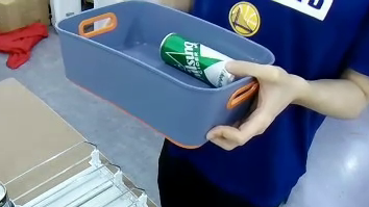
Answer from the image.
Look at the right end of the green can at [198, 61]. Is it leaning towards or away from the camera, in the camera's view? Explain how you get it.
Ends: right [234, 81]; left [161, 43]
Axis, left to right (right, down, forward): x=0.66, y=0.43, z=-0.62
Result: towards the camera
